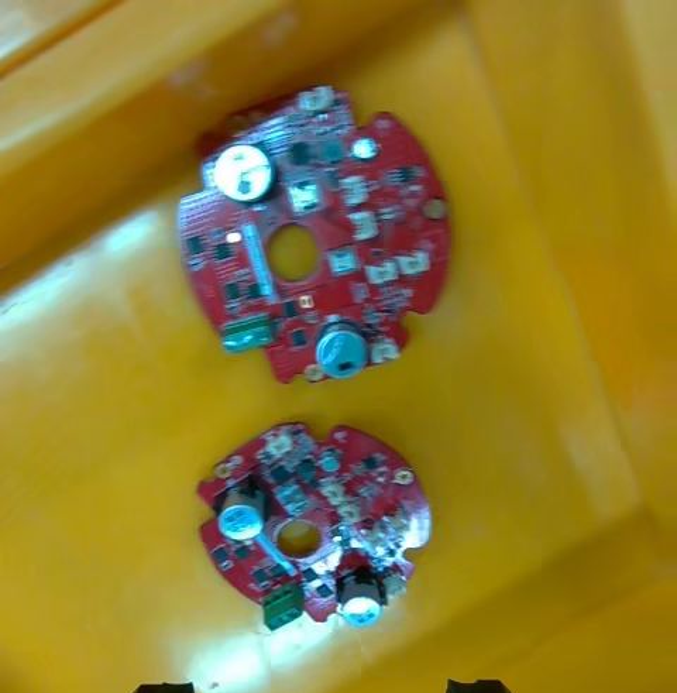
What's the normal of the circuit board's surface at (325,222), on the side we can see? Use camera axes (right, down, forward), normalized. x=0.02, y=0.23, z=-0.97
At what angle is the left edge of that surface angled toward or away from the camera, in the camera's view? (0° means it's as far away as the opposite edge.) 0 deg
